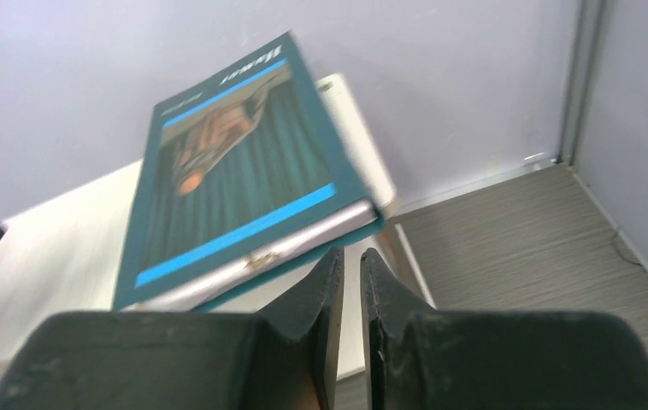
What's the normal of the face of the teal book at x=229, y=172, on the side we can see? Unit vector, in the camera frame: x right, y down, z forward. x=-0.39, y=-0.60, z=-0.69
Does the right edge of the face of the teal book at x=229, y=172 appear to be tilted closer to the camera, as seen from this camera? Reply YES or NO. YES
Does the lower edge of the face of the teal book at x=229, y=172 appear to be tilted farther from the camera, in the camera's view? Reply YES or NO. NO
